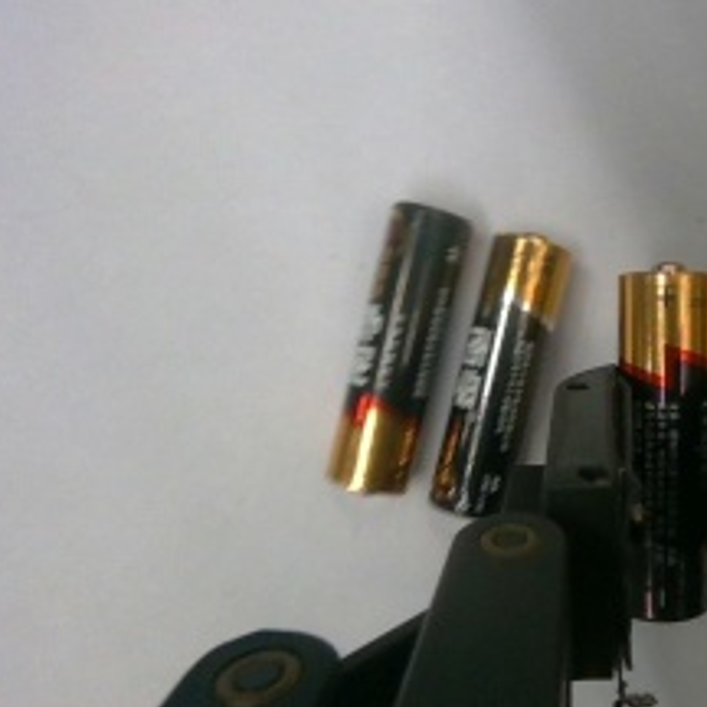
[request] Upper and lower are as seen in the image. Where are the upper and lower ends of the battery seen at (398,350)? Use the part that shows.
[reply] (432,208) and (364,493)
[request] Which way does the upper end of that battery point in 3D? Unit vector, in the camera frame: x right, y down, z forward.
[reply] (0.23, -0.97, -0.03)
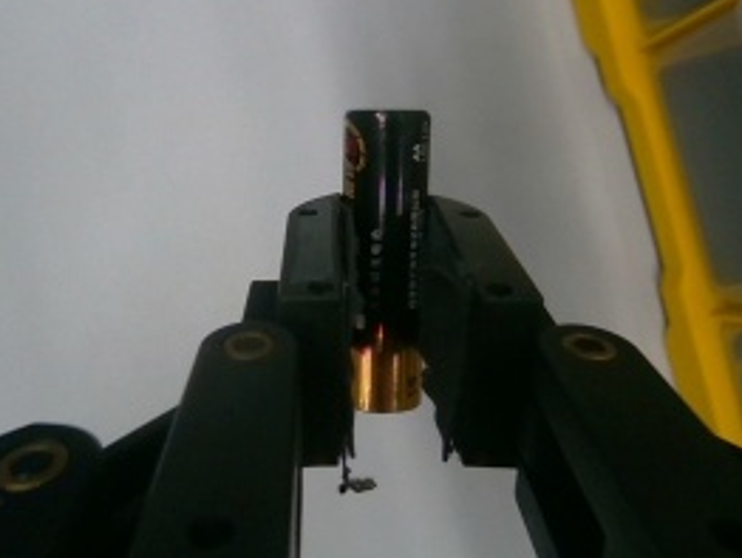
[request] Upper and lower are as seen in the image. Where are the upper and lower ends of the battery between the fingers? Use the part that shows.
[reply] (383,110) and (390,412)
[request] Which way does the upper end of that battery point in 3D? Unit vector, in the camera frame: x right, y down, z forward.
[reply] (-0.02, -0.99, -0.15)
